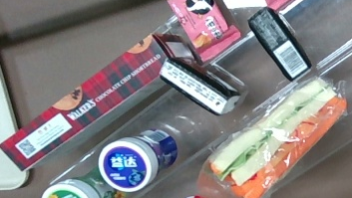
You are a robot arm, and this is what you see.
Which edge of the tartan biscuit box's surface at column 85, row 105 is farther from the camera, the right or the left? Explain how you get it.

Normal (right, down, forward): x=-0.35, y=0.13, z=-0.93
Result: the left edge

